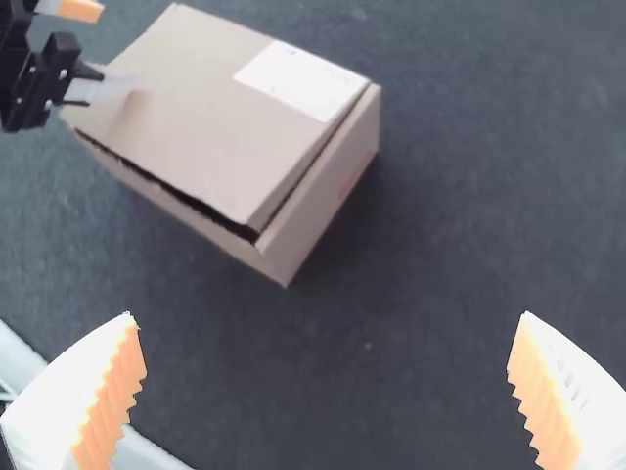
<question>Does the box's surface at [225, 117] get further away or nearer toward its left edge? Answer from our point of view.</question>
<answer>further away</answer>
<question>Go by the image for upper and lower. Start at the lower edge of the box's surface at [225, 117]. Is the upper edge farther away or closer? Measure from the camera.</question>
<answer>farther away</answer>
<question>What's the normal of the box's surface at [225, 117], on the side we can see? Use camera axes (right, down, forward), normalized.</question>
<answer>x=-0.11, y=-0.33, z=-0.94</answer>
